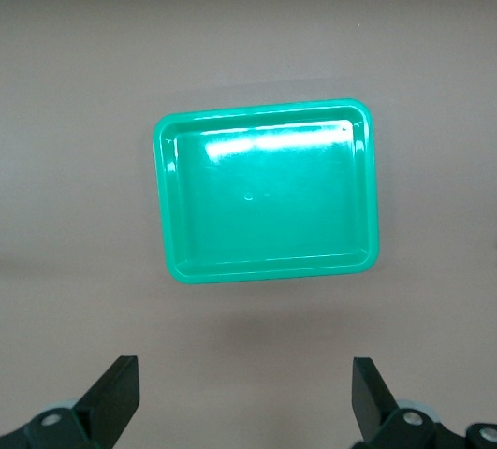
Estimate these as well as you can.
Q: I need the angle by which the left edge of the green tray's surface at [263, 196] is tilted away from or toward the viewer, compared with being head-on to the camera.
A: 3° away from the viewer
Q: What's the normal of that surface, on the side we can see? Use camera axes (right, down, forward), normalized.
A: (-0.09, 0.09, -0.99)
